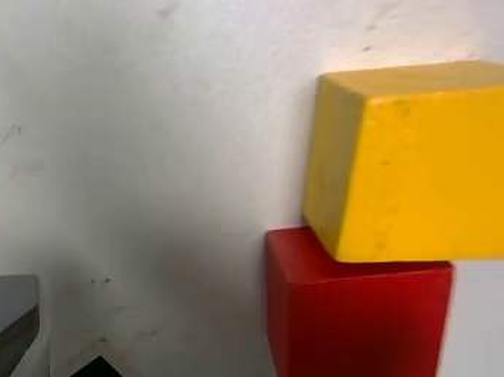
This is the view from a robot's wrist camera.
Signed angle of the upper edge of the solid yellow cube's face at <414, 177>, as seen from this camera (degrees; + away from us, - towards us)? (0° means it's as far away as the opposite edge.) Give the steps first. Normal (right, down, forward): x=0.11, y=0.29, z=-0.95
Result: -18
